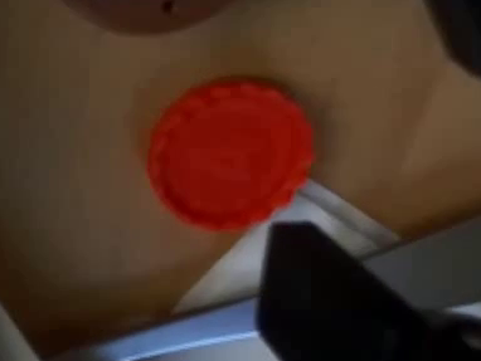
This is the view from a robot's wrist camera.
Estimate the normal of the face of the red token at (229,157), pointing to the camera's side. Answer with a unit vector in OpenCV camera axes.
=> [0.33, 0.40, -0.86]
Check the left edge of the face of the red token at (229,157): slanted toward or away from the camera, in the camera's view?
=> Toward.
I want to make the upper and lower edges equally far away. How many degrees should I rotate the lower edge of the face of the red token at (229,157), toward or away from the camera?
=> Turn it 23° toward the camera.
